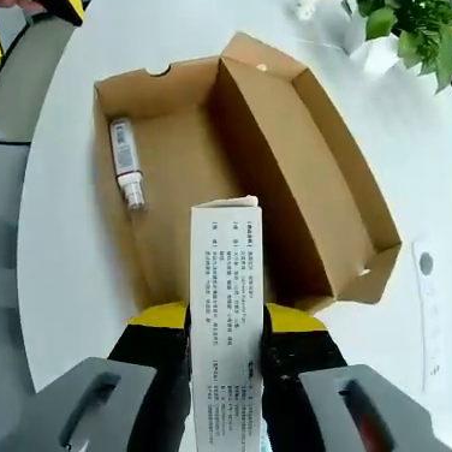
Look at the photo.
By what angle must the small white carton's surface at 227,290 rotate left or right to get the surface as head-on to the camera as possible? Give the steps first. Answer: Normal (right, down, forward): (-0.01, -0.20, -0.98)
Result: 0°.
